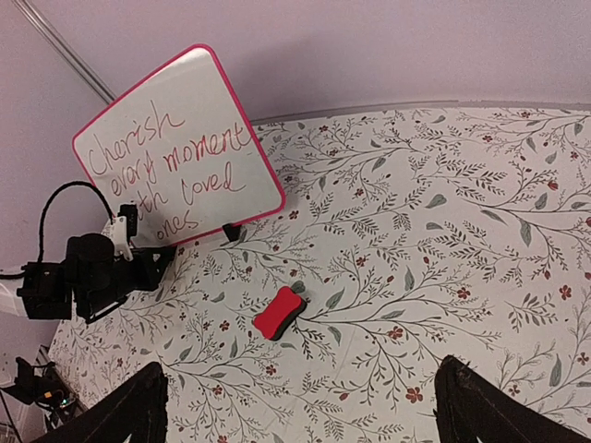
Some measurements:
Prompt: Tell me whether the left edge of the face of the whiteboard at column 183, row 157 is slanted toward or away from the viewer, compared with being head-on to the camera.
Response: Away from the viewer

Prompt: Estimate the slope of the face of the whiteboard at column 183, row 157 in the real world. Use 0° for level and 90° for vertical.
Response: 66 degrees

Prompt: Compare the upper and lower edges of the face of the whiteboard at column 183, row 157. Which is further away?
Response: The lower edge

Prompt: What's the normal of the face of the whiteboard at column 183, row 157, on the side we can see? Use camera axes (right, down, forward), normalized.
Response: (-0.11, 0.52, -0.85)

